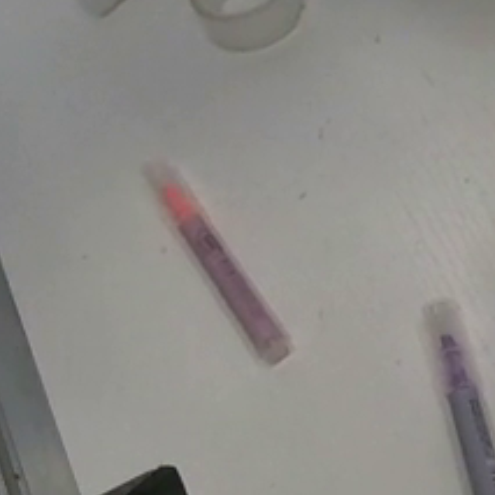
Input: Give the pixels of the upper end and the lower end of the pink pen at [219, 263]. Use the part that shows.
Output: [153, 161] and [282, 360]
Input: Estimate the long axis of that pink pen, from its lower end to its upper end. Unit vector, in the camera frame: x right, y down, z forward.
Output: [-0.41, -0.61, 0.68]
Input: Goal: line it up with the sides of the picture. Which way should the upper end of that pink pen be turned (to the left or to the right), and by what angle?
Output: turn it 33° right
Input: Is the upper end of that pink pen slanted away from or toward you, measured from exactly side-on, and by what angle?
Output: 44° away
